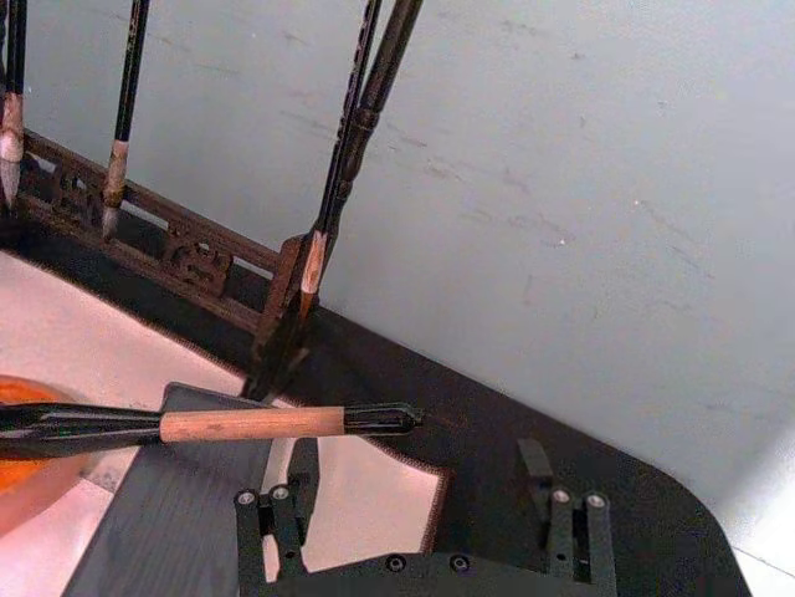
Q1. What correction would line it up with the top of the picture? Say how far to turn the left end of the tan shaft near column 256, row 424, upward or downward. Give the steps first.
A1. Ends: left column 160, row 428; right column 343, row 420
Result: Turn it 3 degrees up.

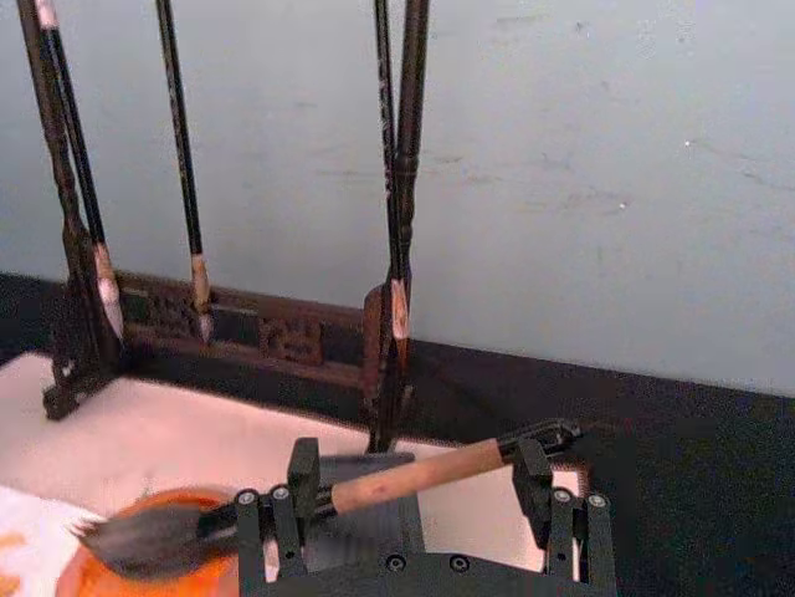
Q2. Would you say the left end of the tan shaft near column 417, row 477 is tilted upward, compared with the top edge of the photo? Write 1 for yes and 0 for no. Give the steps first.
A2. Ends: left column 332, row 501; right column 500, row 453
Result: 0

